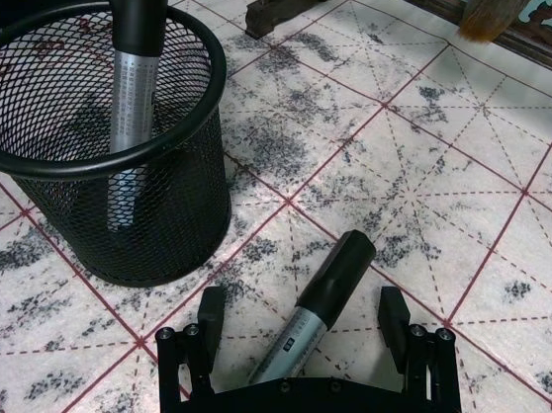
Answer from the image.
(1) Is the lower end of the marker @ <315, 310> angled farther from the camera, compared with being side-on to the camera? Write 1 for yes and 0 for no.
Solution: 0
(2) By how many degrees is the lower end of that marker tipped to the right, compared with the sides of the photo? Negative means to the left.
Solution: -33
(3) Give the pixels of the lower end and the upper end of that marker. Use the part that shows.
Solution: <261, 393> and <365, 235>
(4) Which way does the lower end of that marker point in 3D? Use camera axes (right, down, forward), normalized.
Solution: (-0.59, 0.70, -0.41)
